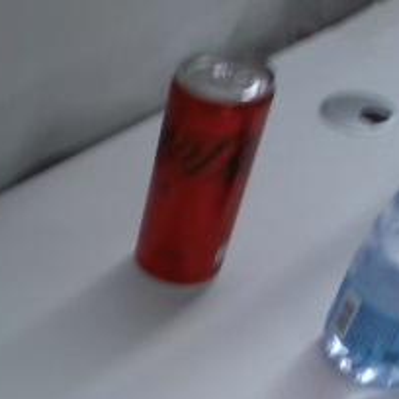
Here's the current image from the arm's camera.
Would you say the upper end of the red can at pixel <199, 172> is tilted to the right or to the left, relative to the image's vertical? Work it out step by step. Ends: upper <230, 56>; lower <170, 281>
Result: Right
